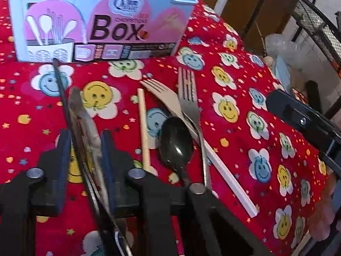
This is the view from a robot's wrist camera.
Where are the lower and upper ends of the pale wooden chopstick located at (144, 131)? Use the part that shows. (146, 175) and (140, 87)
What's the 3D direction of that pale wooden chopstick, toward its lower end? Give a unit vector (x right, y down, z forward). [0.16, 0.87, -0.46]
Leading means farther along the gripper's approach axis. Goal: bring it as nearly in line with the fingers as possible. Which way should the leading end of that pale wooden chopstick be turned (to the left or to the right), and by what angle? Turn it left by 6°.
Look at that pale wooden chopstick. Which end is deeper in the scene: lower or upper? Upper.
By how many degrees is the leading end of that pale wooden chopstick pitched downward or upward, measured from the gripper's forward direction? Up by 33°.
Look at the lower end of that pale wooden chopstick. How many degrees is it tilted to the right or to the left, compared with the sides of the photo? Right by 5°.
